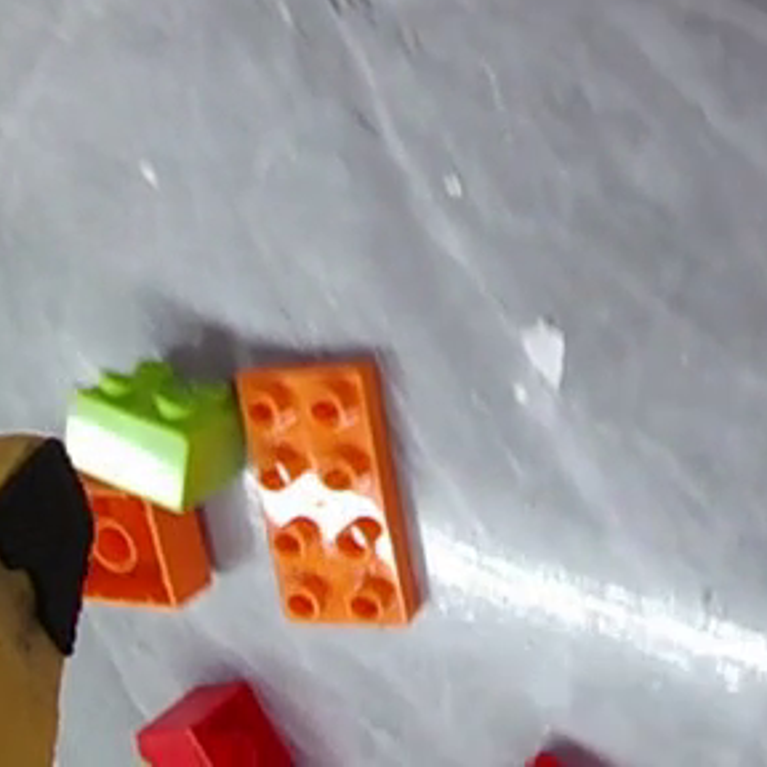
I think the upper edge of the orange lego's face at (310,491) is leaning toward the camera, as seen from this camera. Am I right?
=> yes
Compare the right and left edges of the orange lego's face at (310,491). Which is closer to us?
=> the right edge
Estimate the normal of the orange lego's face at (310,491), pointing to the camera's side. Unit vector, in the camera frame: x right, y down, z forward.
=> (-0.29, 0.22, -0.93)
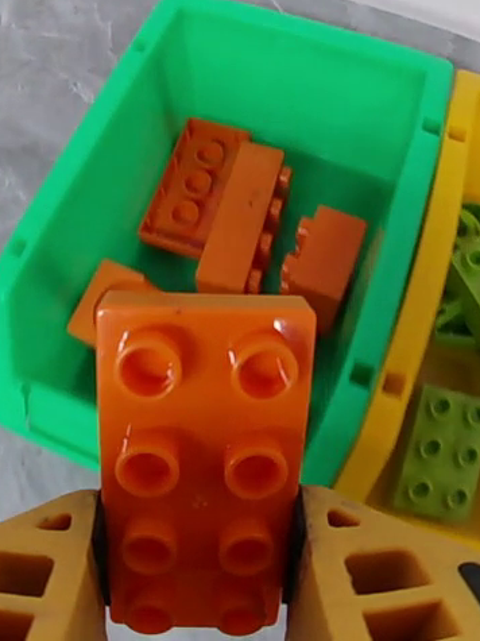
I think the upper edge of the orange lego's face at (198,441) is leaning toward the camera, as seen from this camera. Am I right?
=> yes
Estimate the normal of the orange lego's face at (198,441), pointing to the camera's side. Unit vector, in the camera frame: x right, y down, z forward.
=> (0.09, 0.17, -0.98)
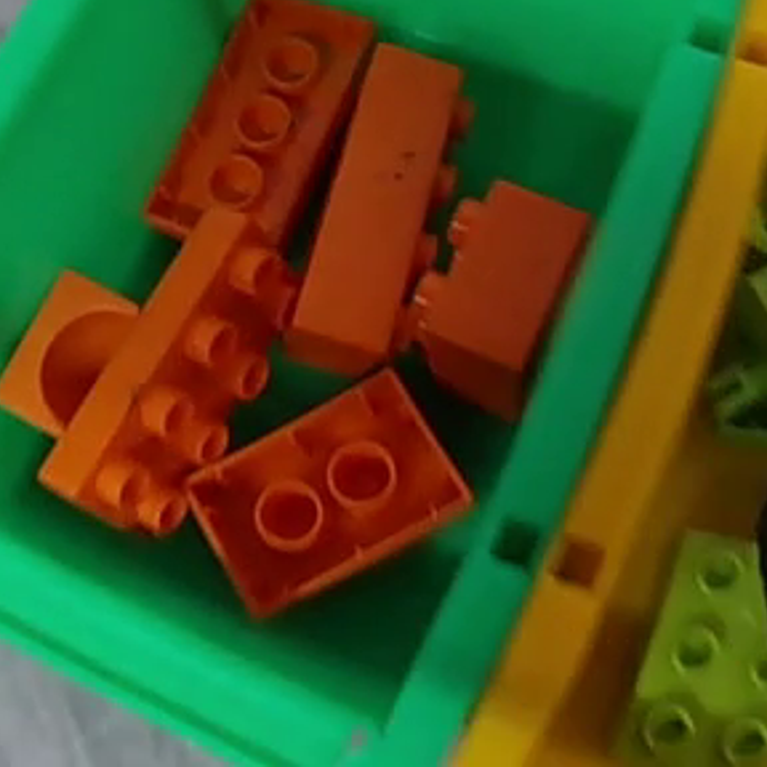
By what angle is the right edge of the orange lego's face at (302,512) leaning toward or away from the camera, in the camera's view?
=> 4 degrees toward the camera
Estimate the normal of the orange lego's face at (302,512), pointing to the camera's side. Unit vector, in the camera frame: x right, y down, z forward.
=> (0.00, -0.11, -0.99)
